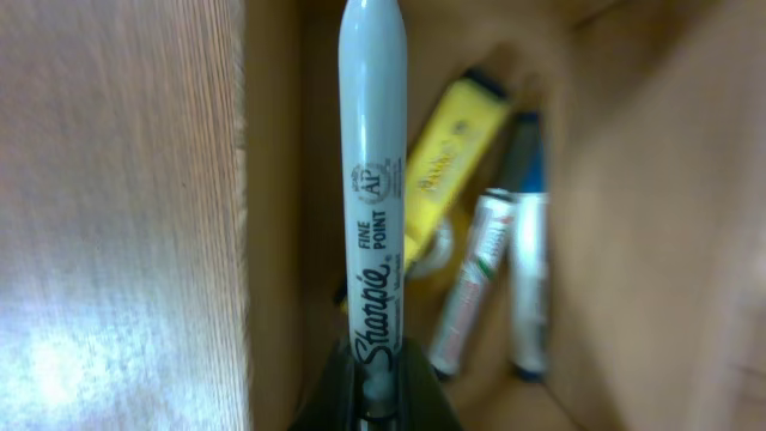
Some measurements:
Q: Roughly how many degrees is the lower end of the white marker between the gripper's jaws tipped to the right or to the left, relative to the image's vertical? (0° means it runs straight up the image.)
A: 0 deg
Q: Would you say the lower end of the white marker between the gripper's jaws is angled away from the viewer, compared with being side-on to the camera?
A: yes
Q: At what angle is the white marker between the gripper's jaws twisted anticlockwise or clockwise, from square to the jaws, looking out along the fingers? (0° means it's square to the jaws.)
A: 0 deg
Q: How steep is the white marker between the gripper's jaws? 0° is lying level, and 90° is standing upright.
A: 6 deg
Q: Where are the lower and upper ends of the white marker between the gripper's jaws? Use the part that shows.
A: (376,418) and (373,0)
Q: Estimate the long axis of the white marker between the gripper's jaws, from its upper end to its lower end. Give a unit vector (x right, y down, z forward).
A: x=0.00, y=0.96, z=0.28
